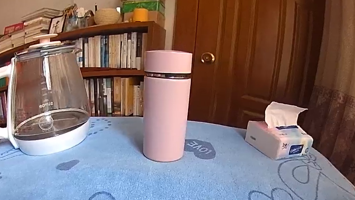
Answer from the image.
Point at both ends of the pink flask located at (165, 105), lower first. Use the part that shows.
(162, 161) and (168, 50)
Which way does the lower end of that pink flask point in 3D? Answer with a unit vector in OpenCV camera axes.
(-0.08, 0.98, 0.21)
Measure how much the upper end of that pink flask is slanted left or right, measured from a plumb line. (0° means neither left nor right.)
Left by 1°
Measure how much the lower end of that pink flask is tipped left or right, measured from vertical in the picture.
Left by 3°
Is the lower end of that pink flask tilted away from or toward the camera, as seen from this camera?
Away from the camera
